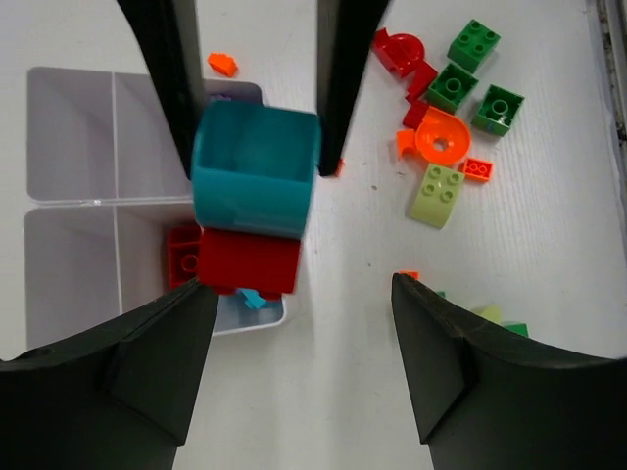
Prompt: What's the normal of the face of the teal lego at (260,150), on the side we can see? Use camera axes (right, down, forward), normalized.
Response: [0.07, -0.38, -0.92]

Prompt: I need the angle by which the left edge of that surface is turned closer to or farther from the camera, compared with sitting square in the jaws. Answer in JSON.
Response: {"direction": "closer", "degrees": 5}

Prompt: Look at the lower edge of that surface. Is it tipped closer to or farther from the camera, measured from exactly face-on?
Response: Closer.

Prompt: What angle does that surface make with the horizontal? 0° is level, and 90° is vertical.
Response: 17°.

